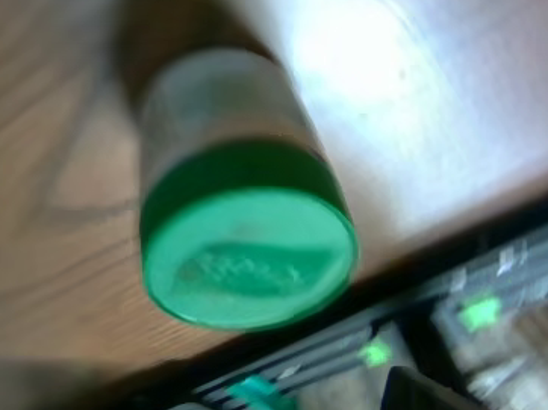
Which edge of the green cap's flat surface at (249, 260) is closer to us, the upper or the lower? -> Upper
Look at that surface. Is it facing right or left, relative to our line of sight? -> Right
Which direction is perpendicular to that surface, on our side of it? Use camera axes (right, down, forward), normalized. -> x=0.21, y=0.61, z=-0.76
